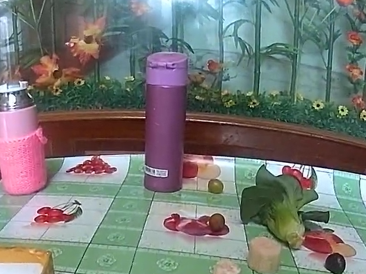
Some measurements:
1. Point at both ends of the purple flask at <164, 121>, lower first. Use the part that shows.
<160, 191> and <168, 52>
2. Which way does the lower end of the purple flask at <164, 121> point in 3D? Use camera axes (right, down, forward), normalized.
(-0.09, 0.97, 0.24)
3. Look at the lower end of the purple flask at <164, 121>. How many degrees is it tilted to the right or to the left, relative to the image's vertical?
Left by 3°.
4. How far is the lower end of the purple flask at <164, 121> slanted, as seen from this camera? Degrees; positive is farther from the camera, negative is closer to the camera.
12
